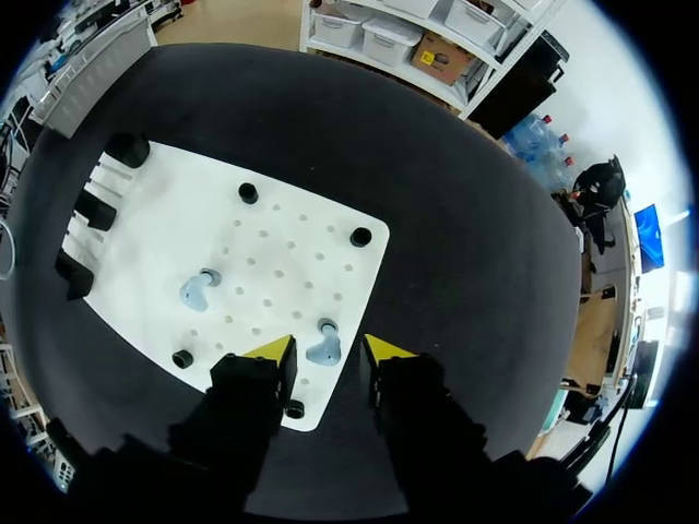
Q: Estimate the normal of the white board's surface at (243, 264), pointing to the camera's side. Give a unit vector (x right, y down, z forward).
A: [0.22, -0.15, -0.97]
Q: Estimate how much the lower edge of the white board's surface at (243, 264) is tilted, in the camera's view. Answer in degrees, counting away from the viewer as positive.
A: -8
